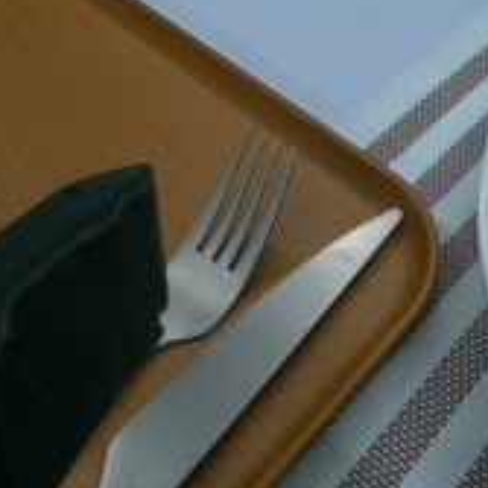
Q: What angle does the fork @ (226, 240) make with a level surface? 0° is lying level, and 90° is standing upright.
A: 10 degrees
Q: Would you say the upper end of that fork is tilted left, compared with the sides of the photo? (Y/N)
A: N
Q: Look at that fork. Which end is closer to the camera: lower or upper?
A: Lower
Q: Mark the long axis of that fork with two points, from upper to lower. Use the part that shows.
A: (277, 138) and (171, 351)
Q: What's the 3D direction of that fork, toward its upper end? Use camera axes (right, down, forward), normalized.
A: (0.39, -0.87, 0.30)
